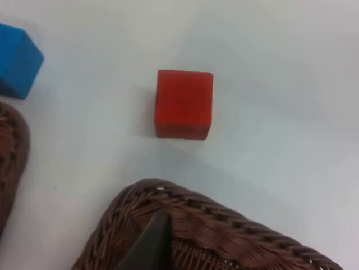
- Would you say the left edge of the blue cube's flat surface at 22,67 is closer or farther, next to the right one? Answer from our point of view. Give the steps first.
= Normal (right, down, forward): x=0.96, y=0.25, z=-0.07
Result: Closer
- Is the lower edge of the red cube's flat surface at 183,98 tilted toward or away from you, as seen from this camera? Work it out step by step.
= Normal (right, down, forward): x=0.03, y=-0.28, z=-0.96
Result: Toward
